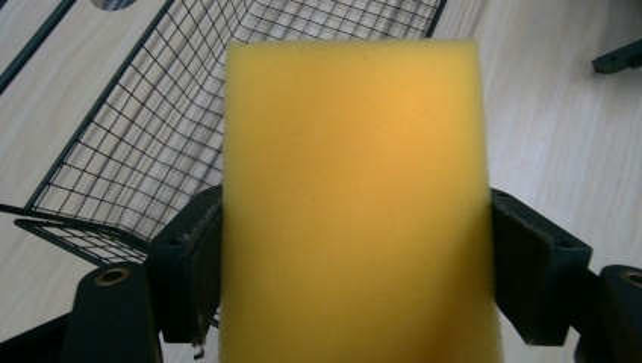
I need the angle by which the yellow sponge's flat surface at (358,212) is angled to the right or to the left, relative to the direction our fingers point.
To the right by 1°.
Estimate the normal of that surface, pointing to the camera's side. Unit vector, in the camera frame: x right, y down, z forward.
(0.01, -0.09, -1.00)
